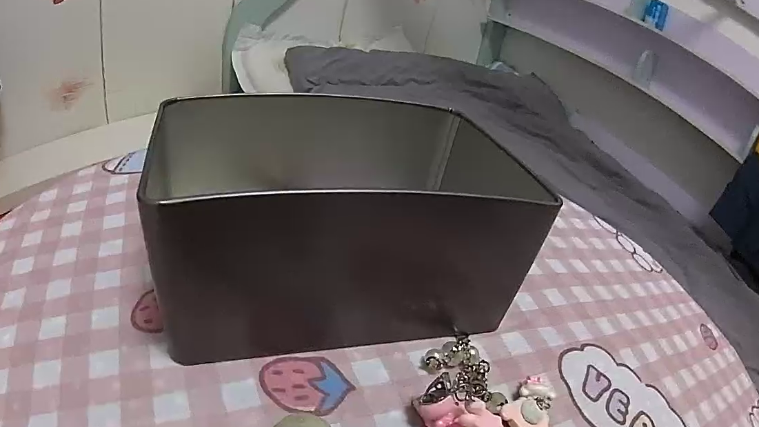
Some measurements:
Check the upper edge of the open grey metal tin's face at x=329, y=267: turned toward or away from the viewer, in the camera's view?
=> Toward the viewer.
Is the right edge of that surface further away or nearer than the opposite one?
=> Further away.
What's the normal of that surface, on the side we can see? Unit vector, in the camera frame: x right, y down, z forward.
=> (0.33, 0.55, -0.77)
